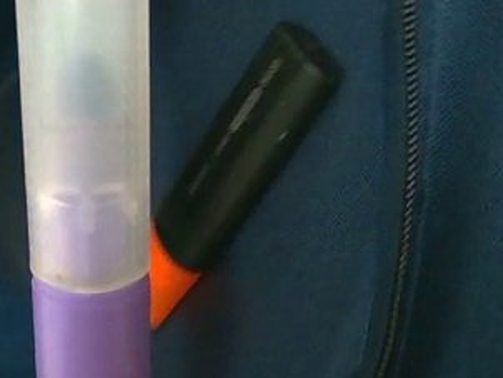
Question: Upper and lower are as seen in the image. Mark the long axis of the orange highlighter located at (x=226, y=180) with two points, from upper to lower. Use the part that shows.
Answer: (x=318, y=35) and (x=138, y=317)

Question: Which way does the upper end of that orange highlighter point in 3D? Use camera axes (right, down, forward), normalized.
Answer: x=0.48, y=-0.72, z=-0.50

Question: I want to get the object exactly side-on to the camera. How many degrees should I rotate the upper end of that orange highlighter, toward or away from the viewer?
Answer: turn it 33° away from the viewer

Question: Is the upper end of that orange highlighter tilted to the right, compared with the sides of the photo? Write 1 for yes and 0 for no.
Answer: 1

